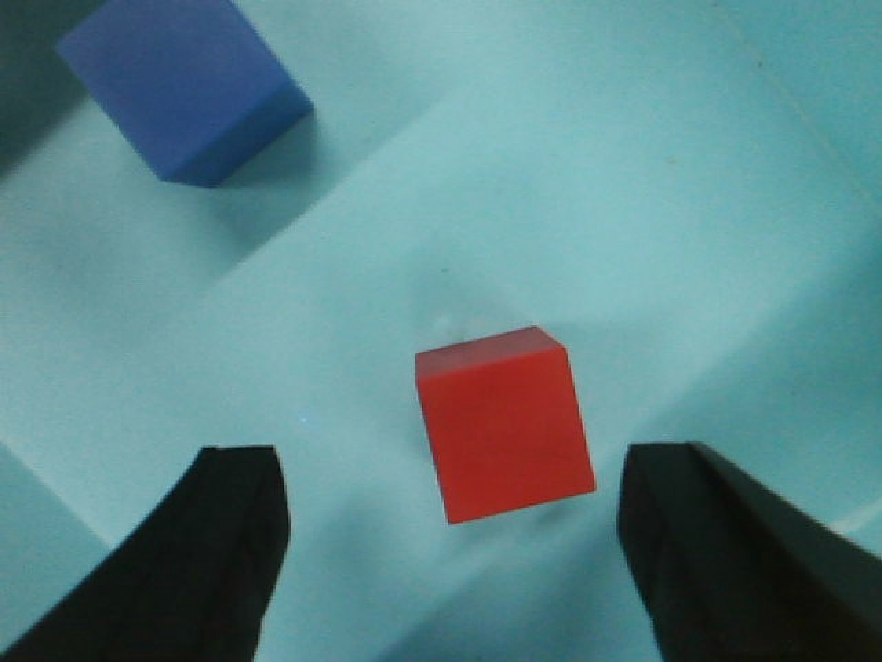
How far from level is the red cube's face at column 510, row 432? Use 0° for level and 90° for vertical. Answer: 2 deg
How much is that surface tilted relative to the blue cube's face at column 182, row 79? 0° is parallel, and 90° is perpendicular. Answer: 3 deg
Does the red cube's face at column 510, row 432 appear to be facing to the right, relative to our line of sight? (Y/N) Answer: Y
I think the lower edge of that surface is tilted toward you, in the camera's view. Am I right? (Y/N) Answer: N
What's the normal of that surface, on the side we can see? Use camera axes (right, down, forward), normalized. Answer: [0.09, 0.08, -0.99]
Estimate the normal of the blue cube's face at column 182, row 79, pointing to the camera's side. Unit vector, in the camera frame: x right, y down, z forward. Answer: [0.11, 0.13, -0.99]
